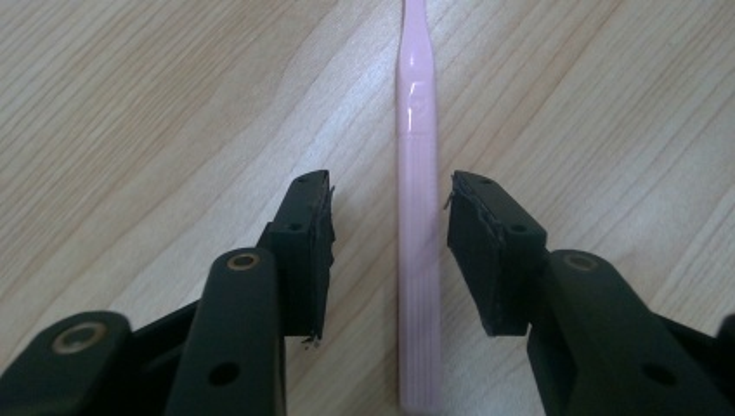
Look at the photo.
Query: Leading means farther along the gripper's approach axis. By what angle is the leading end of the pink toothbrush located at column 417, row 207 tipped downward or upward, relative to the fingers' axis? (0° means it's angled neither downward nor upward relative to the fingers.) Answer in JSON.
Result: {"direction": "up", "degrees": 71}
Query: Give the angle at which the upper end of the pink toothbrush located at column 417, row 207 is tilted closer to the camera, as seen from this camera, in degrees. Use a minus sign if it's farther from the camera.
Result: -3
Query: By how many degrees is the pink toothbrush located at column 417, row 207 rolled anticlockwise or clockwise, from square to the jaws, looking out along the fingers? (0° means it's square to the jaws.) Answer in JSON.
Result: {"direction": "none", "degrees": 0}
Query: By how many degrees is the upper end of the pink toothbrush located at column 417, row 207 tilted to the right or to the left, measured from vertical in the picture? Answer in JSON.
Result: {"direction": "none", "degrees": 0}
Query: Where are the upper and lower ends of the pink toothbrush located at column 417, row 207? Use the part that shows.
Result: column 416, row 0 and column 418, row 413
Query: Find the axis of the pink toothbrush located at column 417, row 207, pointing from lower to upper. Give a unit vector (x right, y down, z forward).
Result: x=0.00, y=-1.00, z=0.03
